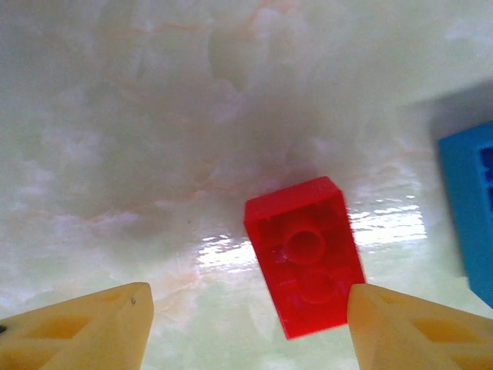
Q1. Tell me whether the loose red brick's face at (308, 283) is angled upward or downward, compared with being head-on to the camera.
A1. downward

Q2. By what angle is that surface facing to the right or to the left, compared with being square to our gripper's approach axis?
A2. 2 degrees to the left

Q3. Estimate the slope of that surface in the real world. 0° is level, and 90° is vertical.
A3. 3 degrees

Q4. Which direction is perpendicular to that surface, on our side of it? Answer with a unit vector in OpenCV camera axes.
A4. x=-0.05, y=0.23, z=-0.97

